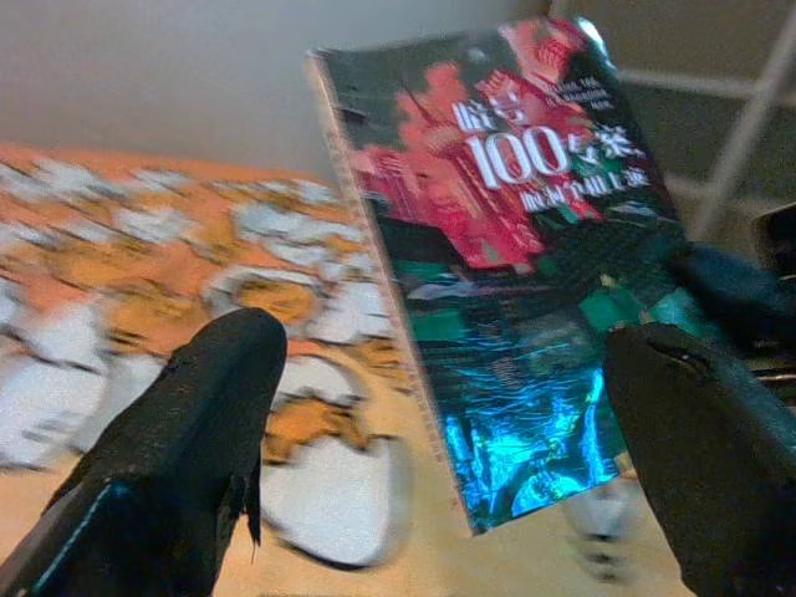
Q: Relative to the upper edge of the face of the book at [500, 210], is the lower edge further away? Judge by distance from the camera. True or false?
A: False
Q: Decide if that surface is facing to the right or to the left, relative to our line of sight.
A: To the right
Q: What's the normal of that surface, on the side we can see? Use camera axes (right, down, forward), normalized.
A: [0.19, -0.24, -0.95]
